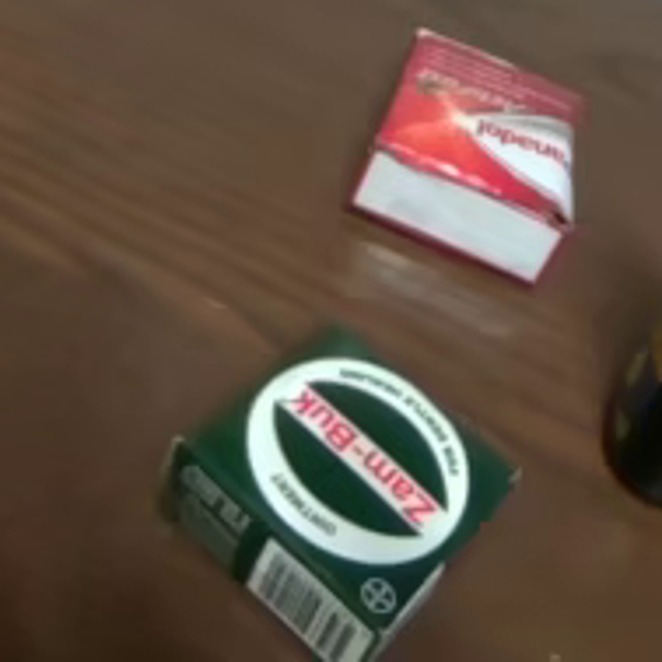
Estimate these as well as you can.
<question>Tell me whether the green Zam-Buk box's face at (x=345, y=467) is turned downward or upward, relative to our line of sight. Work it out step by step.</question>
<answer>Normal (right, down, forward): [0.28, -0.64, -0.71]
Result: Up</answer>
